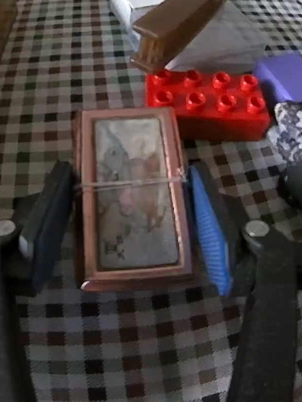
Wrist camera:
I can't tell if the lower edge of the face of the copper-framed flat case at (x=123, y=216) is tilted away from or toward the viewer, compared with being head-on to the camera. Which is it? Toward the viewer.
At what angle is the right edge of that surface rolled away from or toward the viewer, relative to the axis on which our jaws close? 5 degrees away from the viewer.
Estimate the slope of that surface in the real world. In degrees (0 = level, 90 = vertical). 10 degrees.
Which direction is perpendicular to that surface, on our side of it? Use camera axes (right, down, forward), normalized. x=0.16, y=-0.23, z=-0.96
